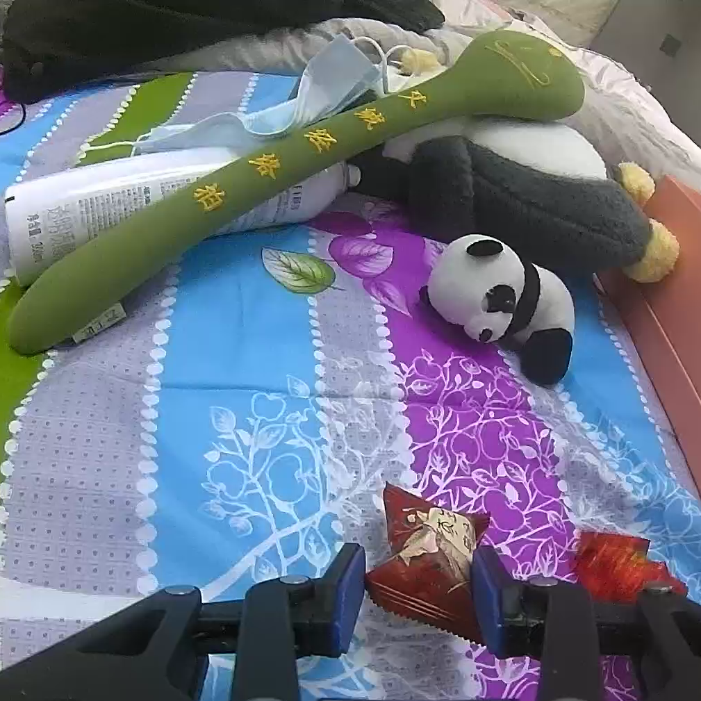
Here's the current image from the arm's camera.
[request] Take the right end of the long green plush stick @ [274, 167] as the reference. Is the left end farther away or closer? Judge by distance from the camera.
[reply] closer
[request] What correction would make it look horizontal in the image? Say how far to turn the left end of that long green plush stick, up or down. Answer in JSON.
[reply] {"turn": "up", "degrees": 27}
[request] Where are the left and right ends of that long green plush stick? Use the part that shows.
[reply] [10, 344] and [575, 59]
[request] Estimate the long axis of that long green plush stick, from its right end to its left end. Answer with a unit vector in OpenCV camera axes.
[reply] x=-0.75, y=0.55, z=-0.35
